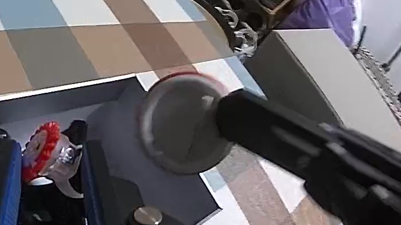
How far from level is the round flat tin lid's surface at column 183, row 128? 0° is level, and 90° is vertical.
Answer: 65 deg
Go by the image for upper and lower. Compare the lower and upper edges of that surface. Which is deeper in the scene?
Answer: The lower edge
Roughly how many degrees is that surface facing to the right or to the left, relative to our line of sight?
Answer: 5 deg to the left
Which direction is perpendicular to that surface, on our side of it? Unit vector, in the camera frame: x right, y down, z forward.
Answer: (-0.04, 0.20, -0.98)
